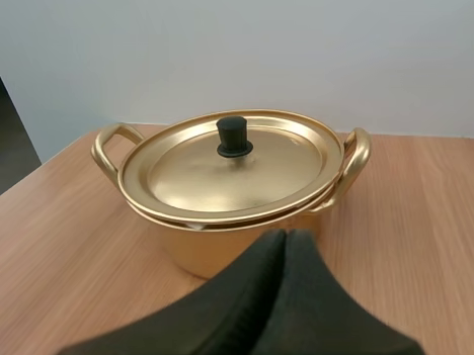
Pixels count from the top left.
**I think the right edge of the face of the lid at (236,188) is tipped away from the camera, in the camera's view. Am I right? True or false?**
false

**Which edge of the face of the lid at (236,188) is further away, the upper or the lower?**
upper

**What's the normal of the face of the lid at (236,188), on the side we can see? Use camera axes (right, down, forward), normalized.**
(-0.12, -0.85, -0.52)

